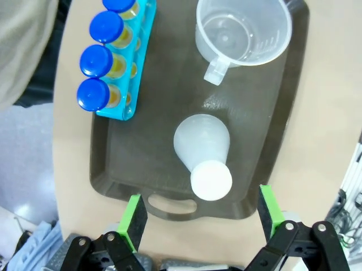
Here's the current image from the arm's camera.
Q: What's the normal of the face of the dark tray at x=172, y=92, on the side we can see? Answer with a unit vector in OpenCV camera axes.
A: x=-0.03, y=0.27, z=-0.96
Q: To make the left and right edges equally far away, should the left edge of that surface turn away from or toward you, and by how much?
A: turn it 4° toward me
